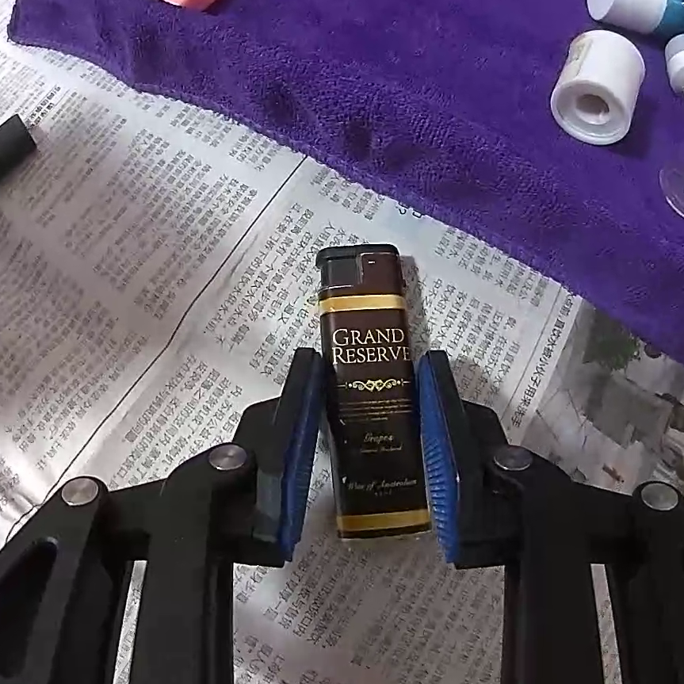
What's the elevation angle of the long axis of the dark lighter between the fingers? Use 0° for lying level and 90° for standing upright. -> 1 degree
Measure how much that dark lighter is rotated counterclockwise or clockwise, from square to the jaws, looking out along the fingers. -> counterclockwise by 5 degrees
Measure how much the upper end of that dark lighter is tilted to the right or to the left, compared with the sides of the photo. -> to the left by 4 degrees
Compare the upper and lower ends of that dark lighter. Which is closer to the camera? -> the lower end
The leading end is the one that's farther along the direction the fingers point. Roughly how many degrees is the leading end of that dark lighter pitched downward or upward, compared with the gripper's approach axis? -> upward by 49 degrees
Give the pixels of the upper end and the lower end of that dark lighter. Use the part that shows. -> 360,244 and 382,538
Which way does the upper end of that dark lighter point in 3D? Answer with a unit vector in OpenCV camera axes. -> x=-0.05, y=-0.97, z=0.25
